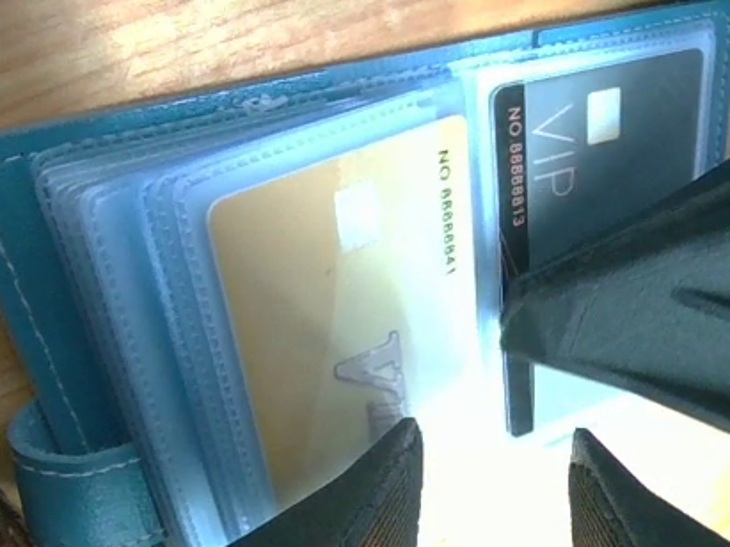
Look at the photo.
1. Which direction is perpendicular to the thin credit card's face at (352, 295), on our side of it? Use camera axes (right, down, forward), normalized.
(0.52, 0.31, -0.80)
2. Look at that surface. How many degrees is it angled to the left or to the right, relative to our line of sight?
32° to the right
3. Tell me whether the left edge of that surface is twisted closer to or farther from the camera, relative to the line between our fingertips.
closer to the camera
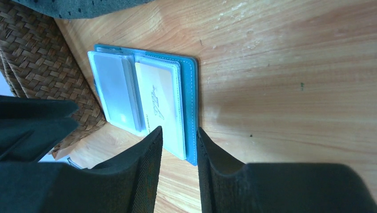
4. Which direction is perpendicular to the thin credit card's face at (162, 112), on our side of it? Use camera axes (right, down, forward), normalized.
(-0.61, 0.42, -0.68)
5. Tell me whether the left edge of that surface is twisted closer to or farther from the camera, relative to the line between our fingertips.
farther from the camera
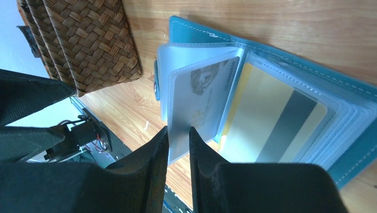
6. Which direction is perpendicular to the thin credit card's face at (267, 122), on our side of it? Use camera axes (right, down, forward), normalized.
(-0.75, 0.33, -0.58)
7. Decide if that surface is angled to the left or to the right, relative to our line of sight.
to the left
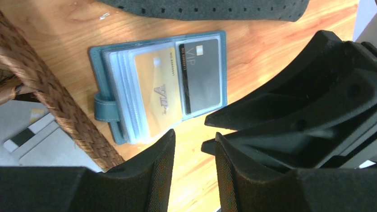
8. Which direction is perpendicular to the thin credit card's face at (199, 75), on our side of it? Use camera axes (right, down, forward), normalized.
(0.50, 0.29, -0.81)
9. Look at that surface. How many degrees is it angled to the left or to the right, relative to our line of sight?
34° to the right
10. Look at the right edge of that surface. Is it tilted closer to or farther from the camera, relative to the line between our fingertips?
farther from the camera
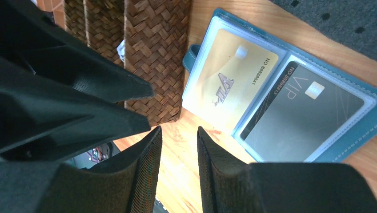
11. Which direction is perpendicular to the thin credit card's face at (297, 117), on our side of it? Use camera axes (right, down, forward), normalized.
(-0.70, 0.17, -0.69)
